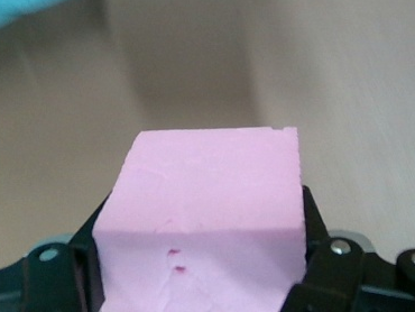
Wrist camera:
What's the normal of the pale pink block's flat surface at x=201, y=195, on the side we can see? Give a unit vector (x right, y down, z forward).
[-0.15, -0.83, -0.54]

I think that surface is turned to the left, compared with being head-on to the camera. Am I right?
Yes.

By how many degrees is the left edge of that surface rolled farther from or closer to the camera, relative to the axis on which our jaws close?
Farther by 6°.

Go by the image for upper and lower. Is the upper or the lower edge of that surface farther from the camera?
Upper.

